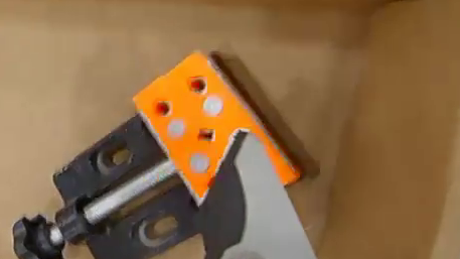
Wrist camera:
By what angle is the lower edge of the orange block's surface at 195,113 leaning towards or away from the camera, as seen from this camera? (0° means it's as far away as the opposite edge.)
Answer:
towards the camera by 3°
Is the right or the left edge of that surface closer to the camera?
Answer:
the right edge
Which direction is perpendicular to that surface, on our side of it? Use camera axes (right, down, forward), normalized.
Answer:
[-0.22, -0.02, -0.98]
